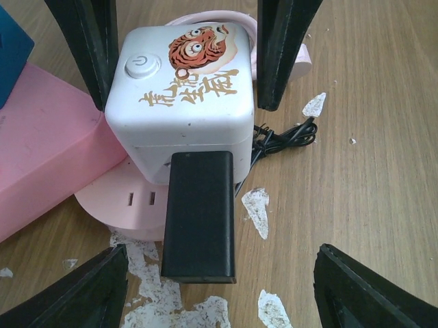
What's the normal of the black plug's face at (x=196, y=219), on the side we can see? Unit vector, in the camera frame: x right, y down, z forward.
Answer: [-0.08, -0.45, -0.89]
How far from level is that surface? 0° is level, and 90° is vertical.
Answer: 4°.
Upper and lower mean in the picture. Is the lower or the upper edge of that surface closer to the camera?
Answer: The lower edge.
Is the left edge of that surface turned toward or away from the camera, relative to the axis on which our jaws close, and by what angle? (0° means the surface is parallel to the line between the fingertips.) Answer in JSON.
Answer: {"direction": "away", "degrees": 4}
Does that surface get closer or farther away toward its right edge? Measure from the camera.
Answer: Closer.
